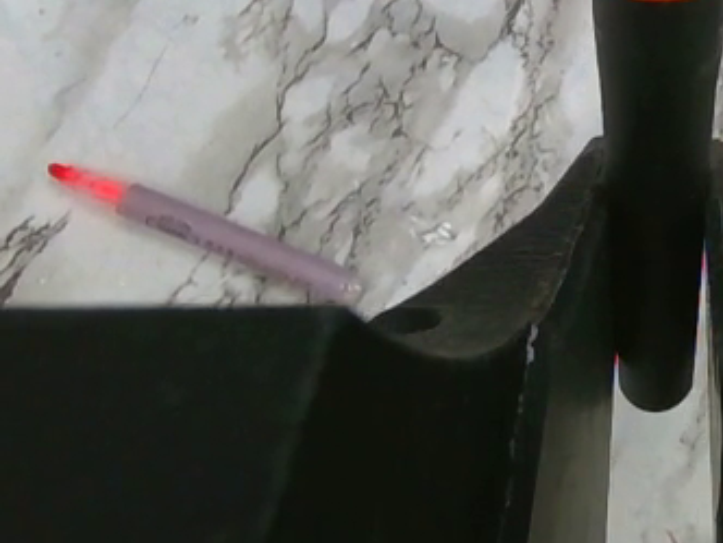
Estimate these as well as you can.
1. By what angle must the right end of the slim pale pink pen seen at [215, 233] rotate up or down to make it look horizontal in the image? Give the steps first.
Ends: right [361, 292]; left [48, 166]
Result: Turn it 22 degrees up.
